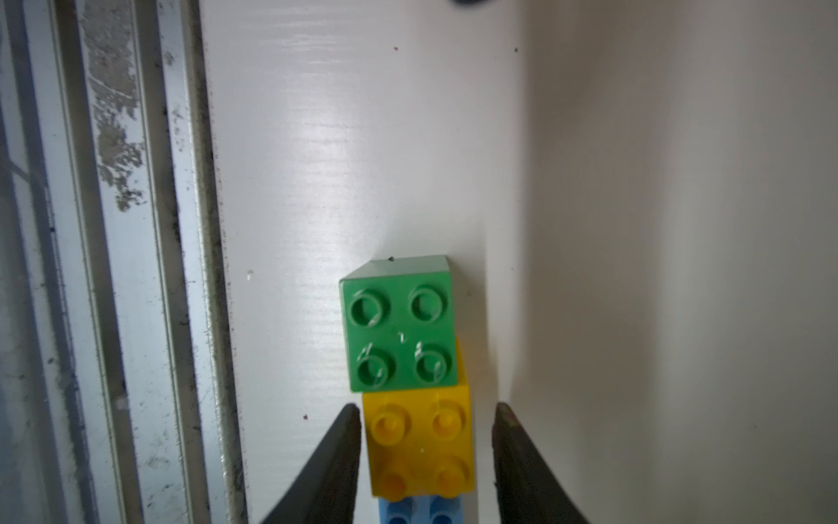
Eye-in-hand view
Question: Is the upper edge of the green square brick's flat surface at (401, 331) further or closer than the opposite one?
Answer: closer

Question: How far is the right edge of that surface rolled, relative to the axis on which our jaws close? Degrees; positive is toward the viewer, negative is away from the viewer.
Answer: -3

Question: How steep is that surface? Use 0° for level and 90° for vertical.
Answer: 3°

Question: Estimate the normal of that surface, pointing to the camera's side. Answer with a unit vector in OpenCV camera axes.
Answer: x=0.02, y=0.10, z=-0.99

